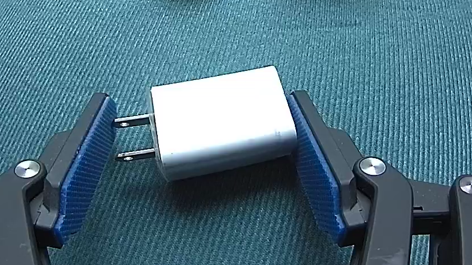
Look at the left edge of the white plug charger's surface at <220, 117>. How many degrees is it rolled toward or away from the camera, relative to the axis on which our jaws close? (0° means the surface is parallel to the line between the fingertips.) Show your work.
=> Normal (right, down, forward): x=0.07, y=-0.34, z=-0.94
Line between the fingertips: x=0.99, y=-0.02, z=0.10
Result: 1° away
